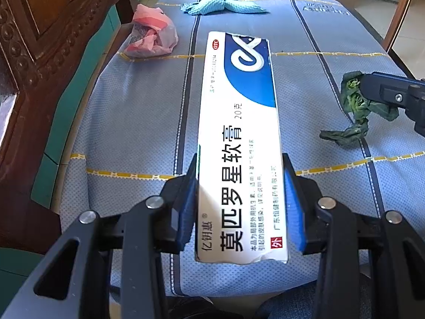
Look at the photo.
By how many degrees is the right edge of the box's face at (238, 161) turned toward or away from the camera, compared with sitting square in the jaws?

Away from the camera by 6 degrees.

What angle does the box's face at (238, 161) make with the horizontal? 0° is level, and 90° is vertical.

11 degrees.

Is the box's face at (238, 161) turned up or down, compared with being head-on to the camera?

Up.

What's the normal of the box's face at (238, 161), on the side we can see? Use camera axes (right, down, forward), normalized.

x=0.02, y=-0.31, z=-0.95

